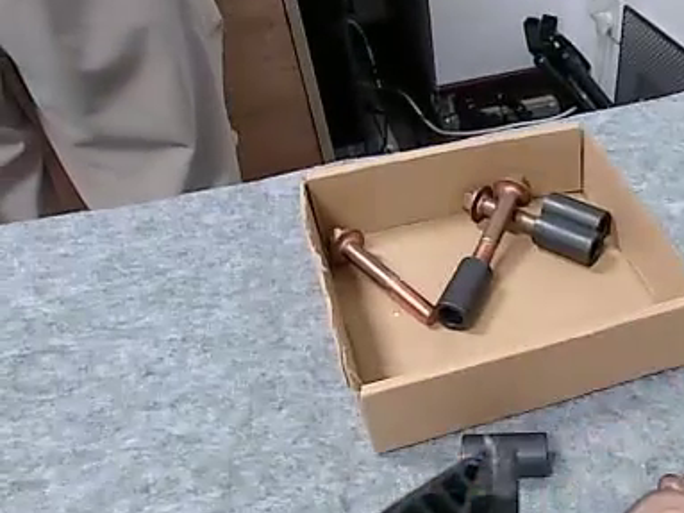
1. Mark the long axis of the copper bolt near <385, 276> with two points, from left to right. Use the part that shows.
<332, 231> and <435, 320>
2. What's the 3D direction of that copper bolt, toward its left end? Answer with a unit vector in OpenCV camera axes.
(-0.60, -0.54, 0.59)
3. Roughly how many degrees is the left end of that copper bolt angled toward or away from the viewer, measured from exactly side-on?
33° away from the viewer
